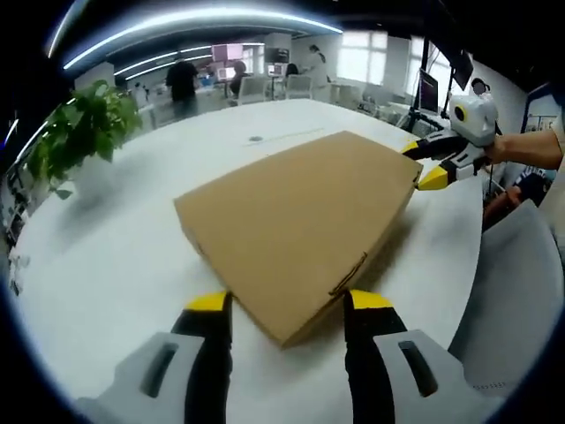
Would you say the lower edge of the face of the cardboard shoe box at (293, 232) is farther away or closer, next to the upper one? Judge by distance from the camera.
Closer

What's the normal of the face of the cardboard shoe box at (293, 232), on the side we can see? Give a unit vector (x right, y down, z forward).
x=0.01, y=-0.71, z=-0.70

